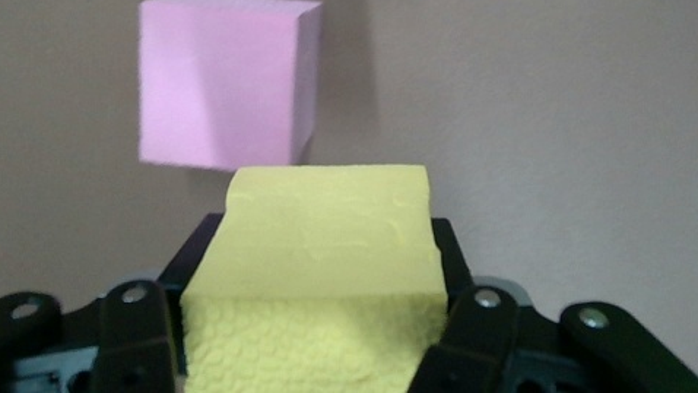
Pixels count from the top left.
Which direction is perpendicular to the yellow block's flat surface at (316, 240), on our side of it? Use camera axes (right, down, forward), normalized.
[-0.02, -0.89, -0.45]
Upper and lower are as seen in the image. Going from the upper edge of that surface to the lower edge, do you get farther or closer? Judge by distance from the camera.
Closer.
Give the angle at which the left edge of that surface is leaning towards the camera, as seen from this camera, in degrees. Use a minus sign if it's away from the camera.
-4
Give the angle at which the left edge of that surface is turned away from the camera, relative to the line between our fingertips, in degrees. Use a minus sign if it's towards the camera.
-1
